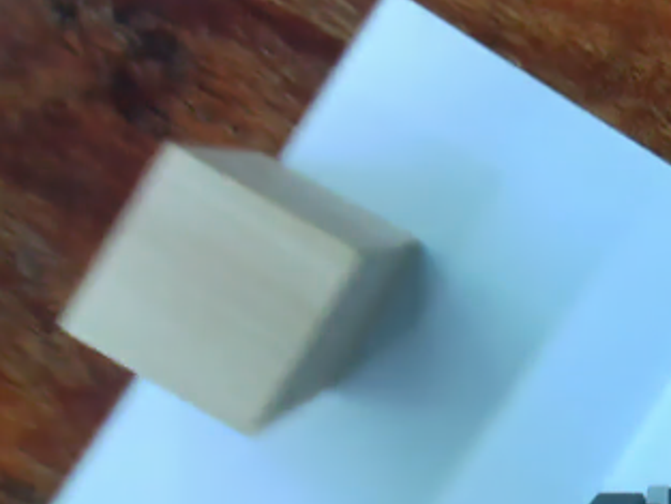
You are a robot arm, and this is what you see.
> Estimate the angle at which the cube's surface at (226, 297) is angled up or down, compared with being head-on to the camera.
down by 8 degrees
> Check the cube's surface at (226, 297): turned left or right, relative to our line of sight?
left
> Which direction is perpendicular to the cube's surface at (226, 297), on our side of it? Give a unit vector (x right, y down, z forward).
(-0.34, 0.08, -0.94)
